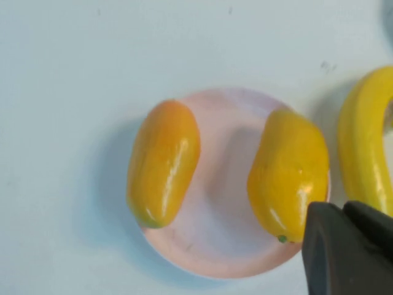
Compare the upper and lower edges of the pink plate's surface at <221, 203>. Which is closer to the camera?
The lower edge
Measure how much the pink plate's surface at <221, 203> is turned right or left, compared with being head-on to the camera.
2° left
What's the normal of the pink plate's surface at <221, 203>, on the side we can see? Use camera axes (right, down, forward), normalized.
x=-0.10, y=-0.36, z=-0.93
